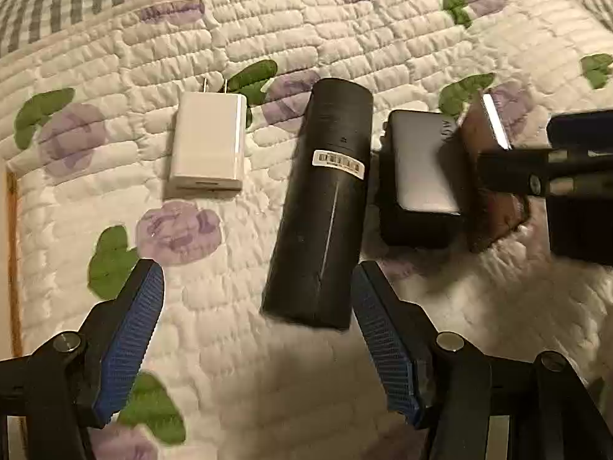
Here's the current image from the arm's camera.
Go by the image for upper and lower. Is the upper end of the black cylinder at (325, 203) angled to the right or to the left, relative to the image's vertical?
right

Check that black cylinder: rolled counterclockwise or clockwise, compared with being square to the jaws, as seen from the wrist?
CW

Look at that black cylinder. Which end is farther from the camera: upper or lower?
upper

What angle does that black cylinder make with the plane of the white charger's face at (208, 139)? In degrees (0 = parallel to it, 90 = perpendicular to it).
10 deg

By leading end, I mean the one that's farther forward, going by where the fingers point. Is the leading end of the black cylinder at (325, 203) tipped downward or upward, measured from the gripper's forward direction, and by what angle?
up by 44 deg

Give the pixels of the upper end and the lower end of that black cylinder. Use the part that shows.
(343, 79) and (301, 326)

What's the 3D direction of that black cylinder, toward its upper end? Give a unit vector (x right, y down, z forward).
[0.18, -0.91, 0.38]

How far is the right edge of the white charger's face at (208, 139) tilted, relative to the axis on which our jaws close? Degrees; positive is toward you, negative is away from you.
-3

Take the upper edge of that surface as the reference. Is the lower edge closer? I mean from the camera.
yes

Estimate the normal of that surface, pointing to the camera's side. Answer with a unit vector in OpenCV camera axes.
[0.19, -0.18, -0.96]

